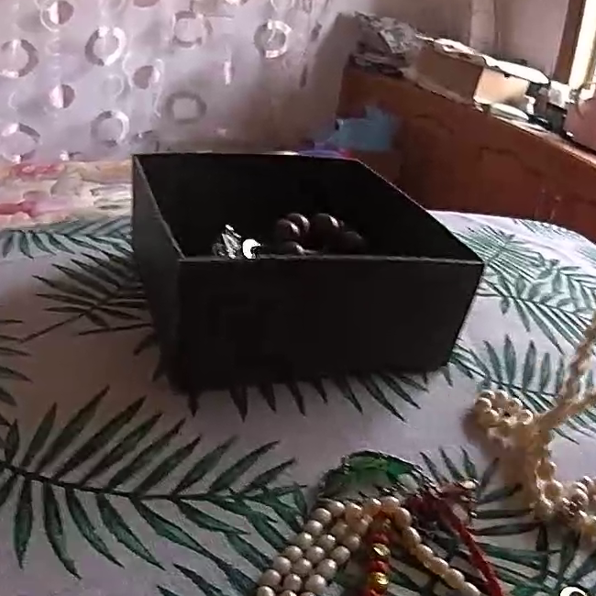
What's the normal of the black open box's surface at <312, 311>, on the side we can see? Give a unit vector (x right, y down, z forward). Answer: [0.34, 0.52, -0.78]
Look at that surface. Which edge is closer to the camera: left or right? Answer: left
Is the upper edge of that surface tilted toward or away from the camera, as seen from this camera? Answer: toward
